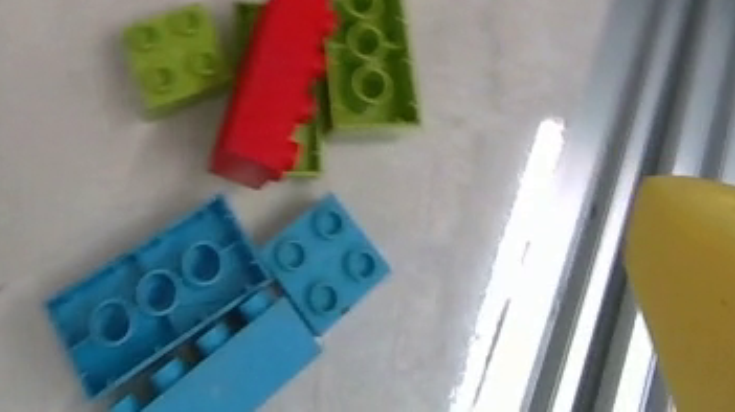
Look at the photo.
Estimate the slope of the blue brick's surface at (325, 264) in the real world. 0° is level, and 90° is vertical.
1 degree.
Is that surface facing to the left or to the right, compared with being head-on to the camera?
To the right.
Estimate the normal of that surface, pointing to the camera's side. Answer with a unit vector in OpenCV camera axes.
(0.26, -0.17, -0.95)
